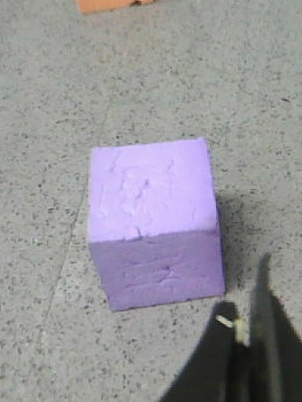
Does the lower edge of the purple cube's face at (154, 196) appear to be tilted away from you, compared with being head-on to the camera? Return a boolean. false
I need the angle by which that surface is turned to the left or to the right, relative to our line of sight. left by 9°
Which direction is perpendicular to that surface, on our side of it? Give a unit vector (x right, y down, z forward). x=-0.13, y=-0.64, z=-0.76
